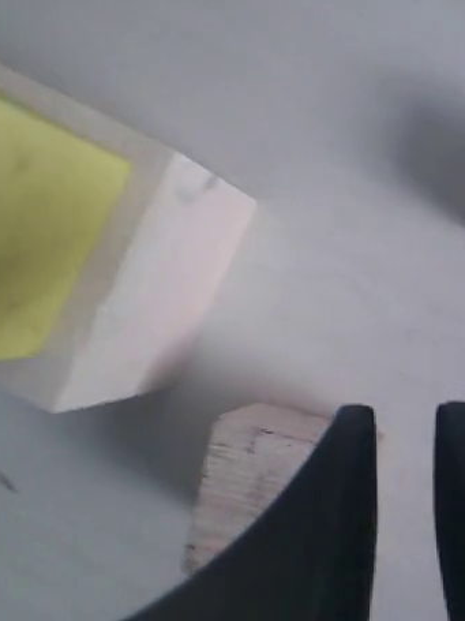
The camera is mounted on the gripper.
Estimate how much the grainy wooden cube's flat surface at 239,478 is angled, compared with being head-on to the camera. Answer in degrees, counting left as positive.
17
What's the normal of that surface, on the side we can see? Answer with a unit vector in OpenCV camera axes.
x=-0.30, y=-0.03, z=-0.95
